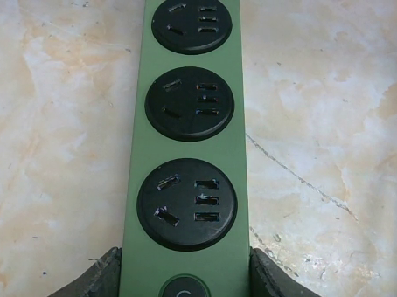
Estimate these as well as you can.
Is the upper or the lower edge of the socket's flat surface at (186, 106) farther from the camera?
the upper edge

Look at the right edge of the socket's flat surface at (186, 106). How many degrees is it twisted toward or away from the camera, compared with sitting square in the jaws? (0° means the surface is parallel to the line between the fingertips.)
0°

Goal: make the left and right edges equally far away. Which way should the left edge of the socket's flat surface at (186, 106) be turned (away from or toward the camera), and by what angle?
0°

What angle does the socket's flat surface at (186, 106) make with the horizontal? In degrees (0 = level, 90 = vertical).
2°

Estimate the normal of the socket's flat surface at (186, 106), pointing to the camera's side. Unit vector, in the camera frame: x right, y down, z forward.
(0.02, -0.51, -0.86)

